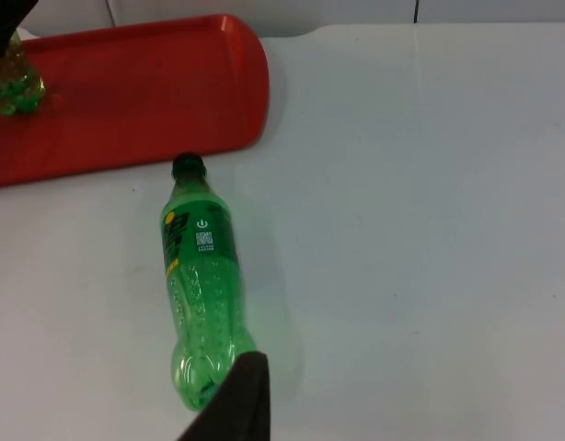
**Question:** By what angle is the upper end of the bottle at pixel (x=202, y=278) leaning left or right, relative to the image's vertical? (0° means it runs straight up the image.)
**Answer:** 5 deg left

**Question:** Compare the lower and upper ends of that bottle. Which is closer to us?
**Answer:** The lower end

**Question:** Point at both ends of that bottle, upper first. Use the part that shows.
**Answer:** (x=191, y=153) and (x=213, y=408)

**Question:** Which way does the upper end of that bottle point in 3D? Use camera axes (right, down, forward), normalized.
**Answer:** [-0.15, -0.78, 0.60]

